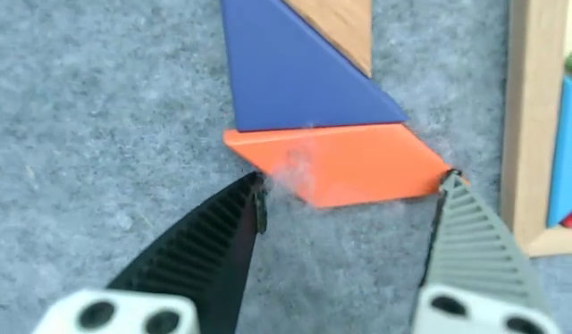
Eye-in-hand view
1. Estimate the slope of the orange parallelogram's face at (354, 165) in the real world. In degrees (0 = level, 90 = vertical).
5°
